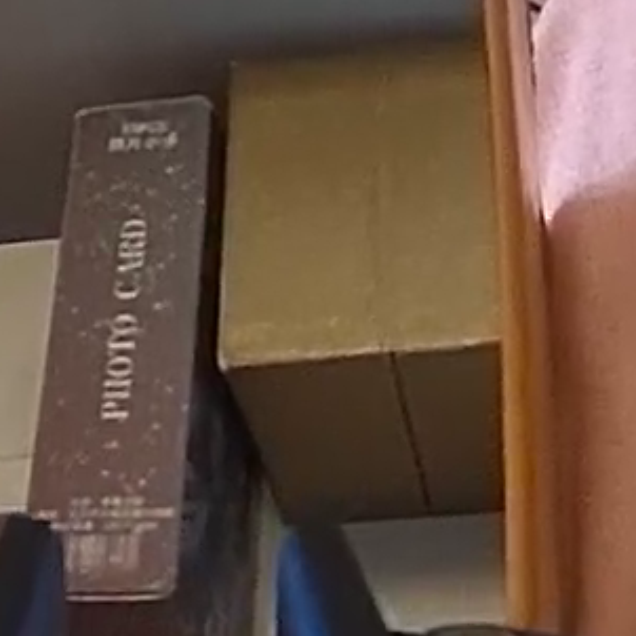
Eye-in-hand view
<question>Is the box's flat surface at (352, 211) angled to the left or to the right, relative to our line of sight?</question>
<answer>Left</answer>
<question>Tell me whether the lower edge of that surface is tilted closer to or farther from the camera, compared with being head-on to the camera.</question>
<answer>Closer</answer>
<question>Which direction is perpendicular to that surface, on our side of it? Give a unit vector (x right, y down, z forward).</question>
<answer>[-0.16, -0.50, -0.85]</answer>
